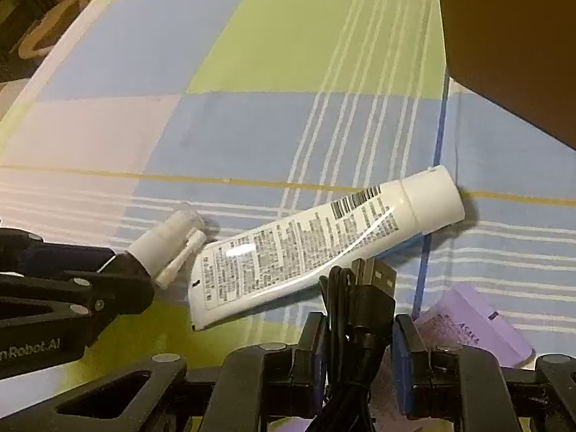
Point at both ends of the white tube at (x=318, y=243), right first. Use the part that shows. (x=456, y=188) and (x=180, y=296)
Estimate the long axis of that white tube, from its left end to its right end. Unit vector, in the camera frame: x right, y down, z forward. (0.87, -0.36, -0.34)
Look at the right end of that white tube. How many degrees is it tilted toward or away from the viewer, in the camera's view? 19° toward.
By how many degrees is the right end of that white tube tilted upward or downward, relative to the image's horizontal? 21° up.
